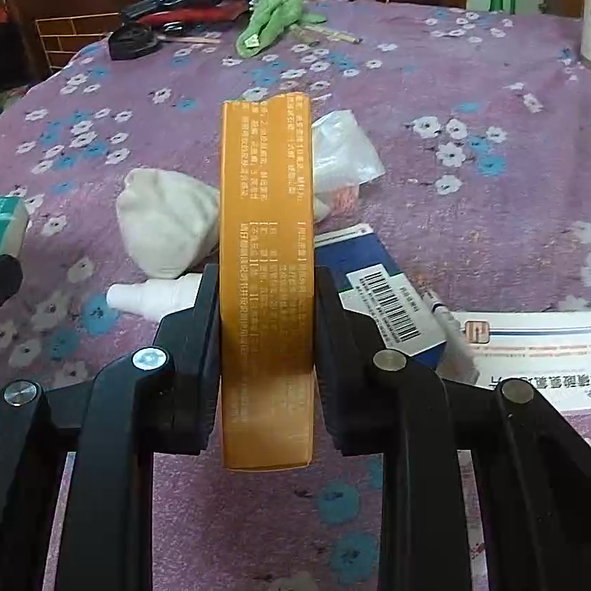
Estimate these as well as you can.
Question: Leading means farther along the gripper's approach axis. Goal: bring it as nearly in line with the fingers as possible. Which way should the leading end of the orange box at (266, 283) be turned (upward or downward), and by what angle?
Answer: Turn it 61 degrees downward.

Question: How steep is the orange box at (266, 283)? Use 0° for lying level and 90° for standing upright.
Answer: 39 degrees.

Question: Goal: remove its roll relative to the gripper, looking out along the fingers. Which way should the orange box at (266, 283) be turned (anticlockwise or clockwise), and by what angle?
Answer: 0 degrees.

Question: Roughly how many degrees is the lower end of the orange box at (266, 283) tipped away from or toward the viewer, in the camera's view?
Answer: 1 degree away from the viewer.

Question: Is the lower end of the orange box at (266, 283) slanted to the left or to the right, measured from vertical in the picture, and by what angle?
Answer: 0 degrees.

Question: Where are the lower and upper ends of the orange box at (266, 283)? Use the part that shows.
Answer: (265, 471) and (267, 92)

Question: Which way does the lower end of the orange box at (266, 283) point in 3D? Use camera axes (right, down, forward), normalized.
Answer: x=0.00, y=1.00, z=0.05

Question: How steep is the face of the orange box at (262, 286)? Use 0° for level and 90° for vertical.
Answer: 40 degrees.

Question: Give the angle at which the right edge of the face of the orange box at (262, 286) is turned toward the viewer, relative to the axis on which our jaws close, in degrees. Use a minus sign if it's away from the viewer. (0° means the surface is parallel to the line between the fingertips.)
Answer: -3

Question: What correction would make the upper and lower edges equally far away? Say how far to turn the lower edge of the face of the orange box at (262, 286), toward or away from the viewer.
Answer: Turn it 1 degree toward the viewer.

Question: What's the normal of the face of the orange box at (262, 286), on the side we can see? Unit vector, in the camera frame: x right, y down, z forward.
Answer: x=0.13, y=0.05, z=-0.99

